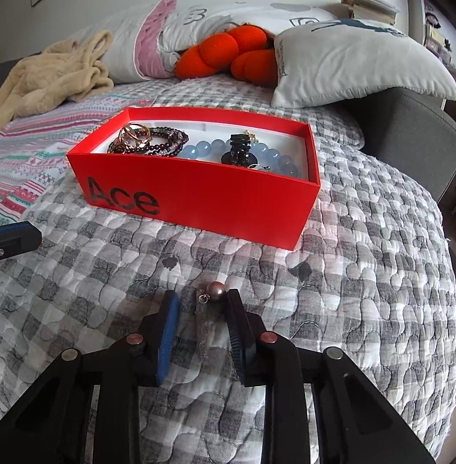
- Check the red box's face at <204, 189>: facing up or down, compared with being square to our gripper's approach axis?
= Down.
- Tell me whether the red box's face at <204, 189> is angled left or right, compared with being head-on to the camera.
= Left.
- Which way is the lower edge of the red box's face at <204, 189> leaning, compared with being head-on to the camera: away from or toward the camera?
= Away.
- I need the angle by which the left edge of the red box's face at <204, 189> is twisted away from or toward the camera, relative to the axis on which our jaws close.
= Away by 19°.
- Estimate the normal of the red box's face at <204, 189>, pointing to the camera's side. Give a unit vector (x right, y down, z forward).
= x=-0.26, y=0.73, z=-0.63
